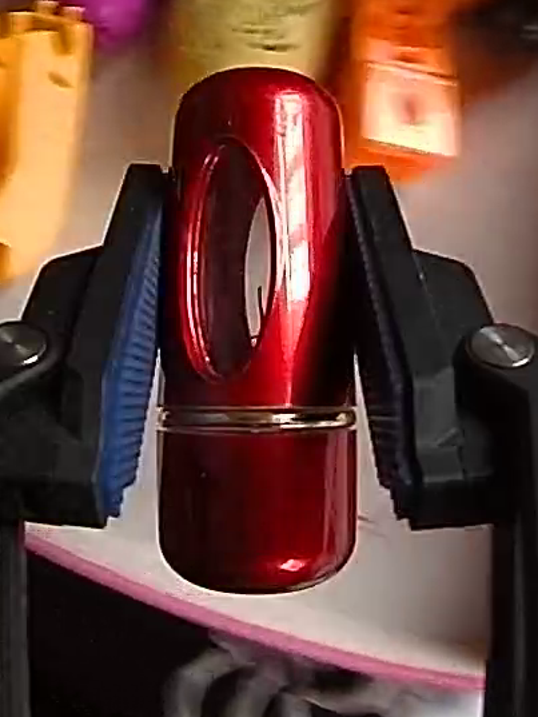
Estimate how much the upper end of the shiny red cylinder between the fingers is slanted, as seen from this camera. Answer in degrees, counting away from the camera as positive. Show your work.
Ends: upper column 251, row 68; lower column 263, row 592
Axis, lower to upper (right, down, forward): [-0.03, -1.00, 0.00]
Result: 2
